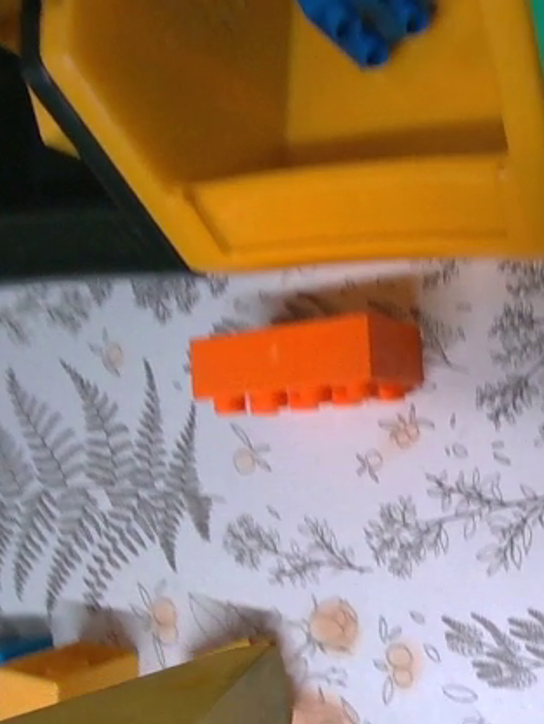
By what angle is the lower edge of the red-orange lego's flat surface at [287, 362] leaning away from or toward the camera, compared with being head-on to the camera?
2° toward
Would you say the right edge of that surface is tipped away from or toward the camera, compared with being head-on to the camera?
toward
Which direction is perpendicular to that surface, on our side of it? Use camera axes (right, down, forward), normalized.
x=-0.62, y=-0.03, z=-0.78
